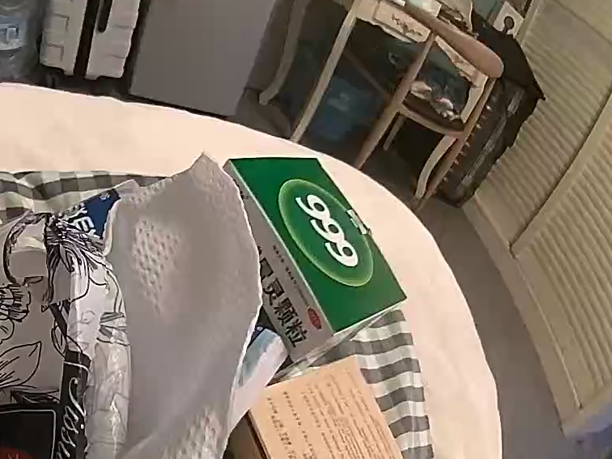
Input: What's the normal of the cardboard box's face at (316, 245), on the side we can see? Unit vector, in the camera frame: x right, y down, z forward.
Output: [0.61, -0.58, -0.54]
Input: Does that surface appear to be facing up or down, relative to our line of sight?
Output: up
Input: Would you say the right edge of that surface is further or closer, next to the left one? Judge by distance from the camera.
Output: further
